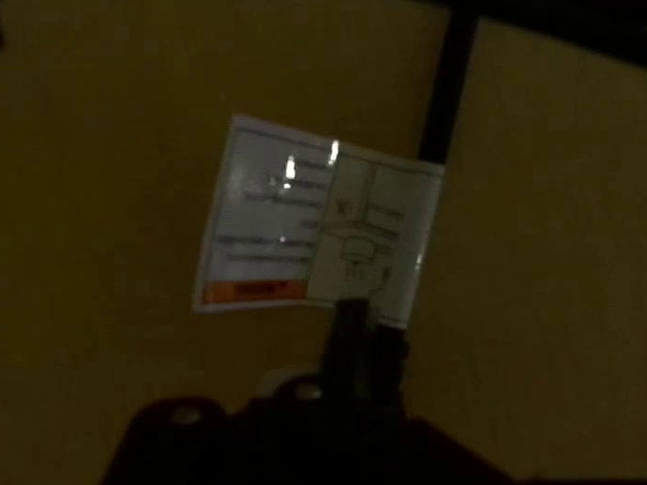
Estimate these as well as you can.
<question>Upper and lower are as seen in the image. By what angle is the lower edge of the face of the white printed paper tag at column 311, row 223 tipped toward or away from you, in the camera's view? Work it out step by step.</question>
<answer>Normal (right, down, forward): (0.10, 0.12, -0.99)
Result: Away from me by 5°</answer>
